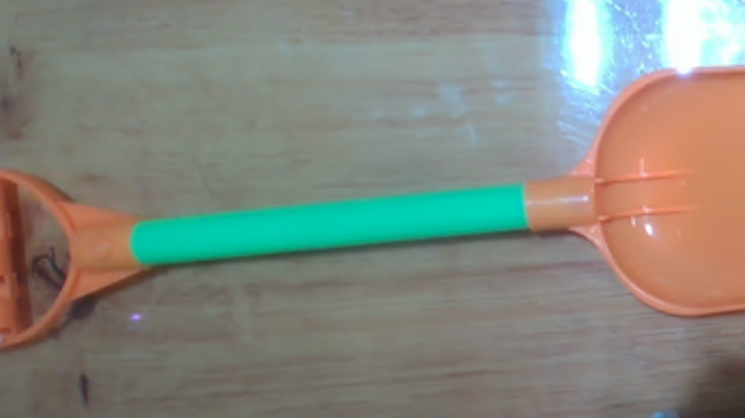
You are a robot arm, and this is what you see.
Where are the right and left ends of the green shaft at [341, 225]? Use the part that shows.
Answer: [525, 206] and [132, 247]
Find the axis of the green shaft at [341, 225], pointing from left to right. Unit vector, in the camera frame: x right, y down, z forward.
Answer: (0.92, -0.10, -0.38)
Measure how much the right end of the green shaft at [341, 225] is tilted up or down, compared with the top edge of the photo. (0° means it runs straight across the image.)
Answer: 6 degrees up
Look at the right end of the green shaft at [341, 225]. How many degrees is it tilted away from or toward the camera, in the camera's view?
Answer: 25 degrees toward
